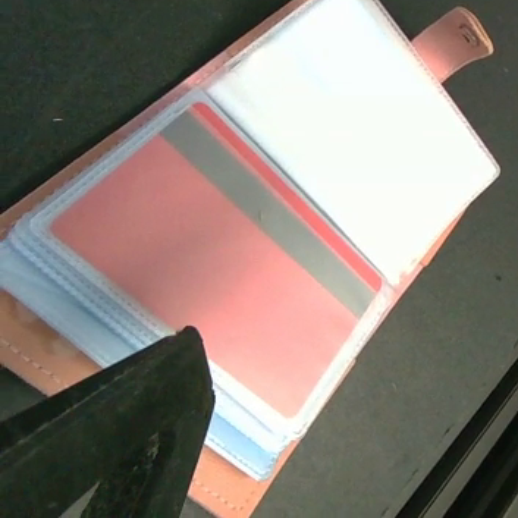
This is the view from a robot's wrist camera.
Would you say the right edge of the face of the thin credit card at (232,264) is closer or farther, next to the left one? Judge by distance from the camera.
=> farther
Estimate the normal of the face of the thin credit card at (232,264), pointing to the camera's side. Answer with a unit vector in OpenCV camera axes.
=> [0.36, -0.06, -0.93]
